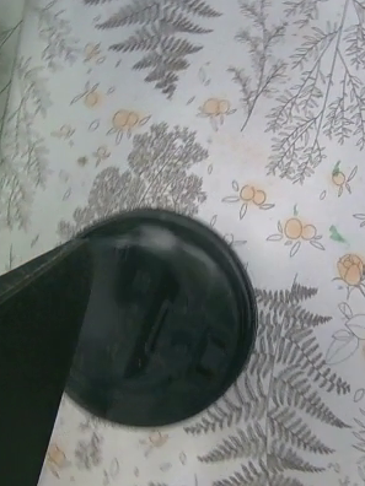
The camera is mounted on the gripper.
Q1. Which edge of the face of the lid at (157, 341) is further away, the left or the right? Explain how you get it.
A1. Normal (right, down, forward): [-0.22, 0.05, -0.97]
Result: Left.

